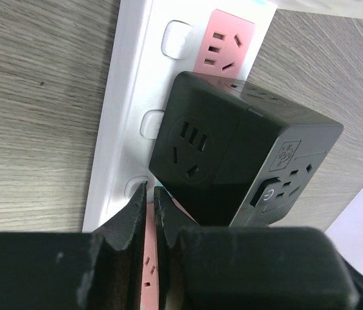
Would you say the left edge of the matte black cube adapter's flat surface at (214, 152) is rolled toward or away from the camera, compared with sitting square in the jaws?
Away from the camera.
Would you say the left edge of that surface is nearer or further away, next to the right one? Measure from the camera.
Further away.
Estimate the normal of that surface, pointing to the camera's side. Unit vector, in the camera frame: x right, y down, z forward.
[-0.71, 0.09, -0.70]
